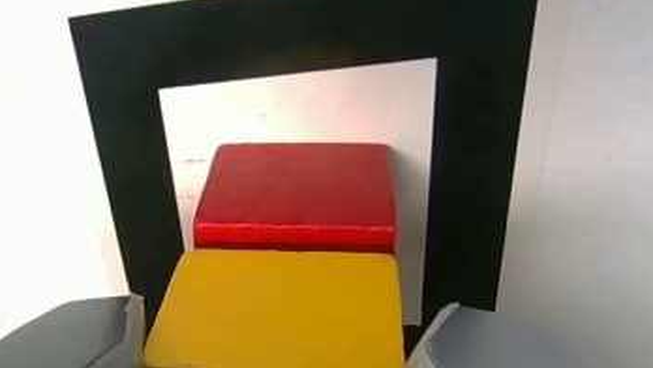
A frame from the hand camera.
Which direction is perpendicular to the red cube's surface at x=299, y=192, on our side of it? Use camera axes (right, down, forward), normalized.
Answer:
(0.05, -0.90, -0.43)
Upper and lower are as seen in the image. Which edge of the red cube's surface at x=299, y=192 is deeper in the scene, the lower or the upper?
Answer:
the upper edge
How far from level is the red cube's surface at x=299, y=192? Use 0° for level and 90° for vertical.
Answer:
90°
